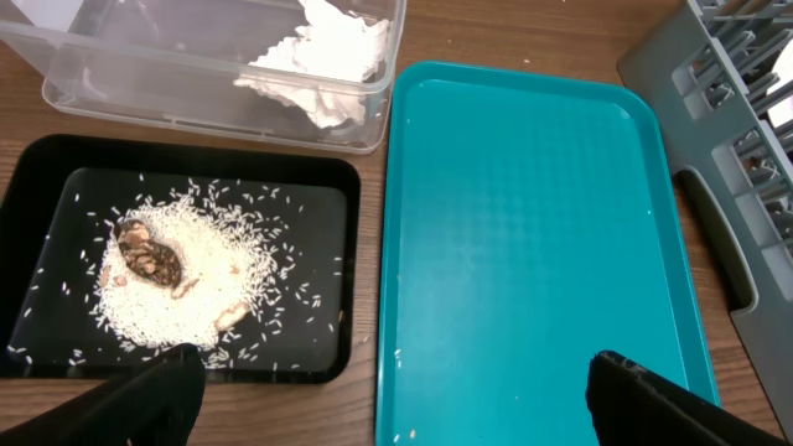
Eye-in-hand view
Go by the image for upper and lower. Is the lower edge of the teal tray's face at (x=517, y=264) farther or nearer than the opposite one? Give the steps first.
Normal (right, down, forward): [0.14, -0.34, -0.93]
Result: Nearer.
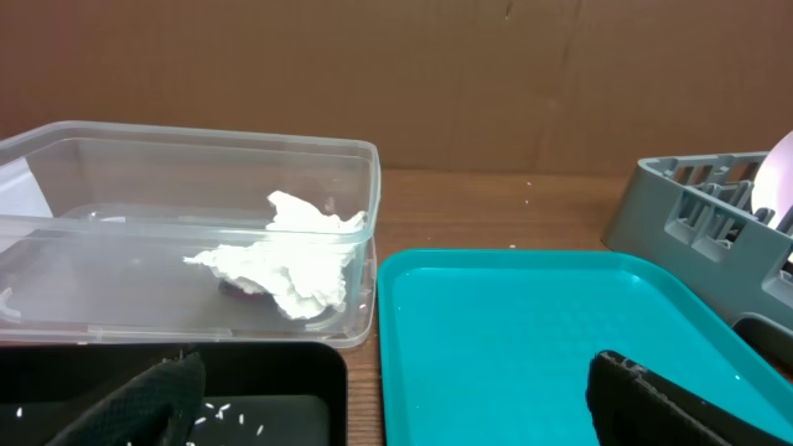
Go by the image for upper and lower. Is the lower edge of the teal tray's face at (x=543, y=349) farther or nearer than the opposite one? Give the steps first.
Normal (right, down, forward): [0.08, -0.86, -0.51]
Result: Nearer.
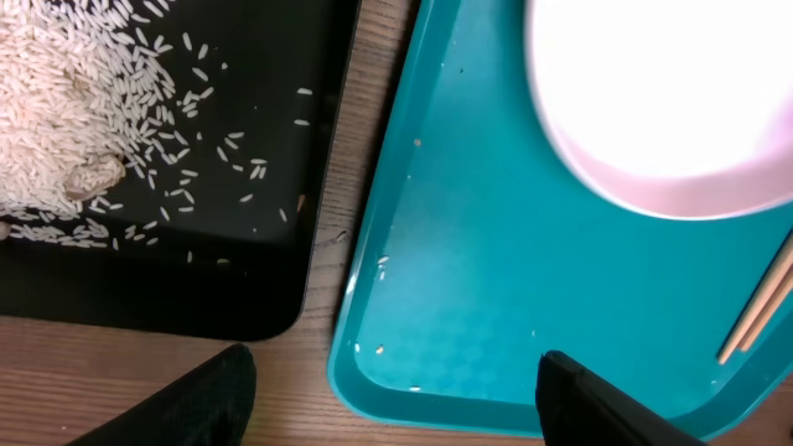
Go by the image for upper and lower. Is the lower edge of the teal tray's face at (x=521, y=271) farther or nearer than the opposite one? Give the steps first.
Normal (right, down, forward): [0.09, 0.45, -0.89]
Result: Farther.
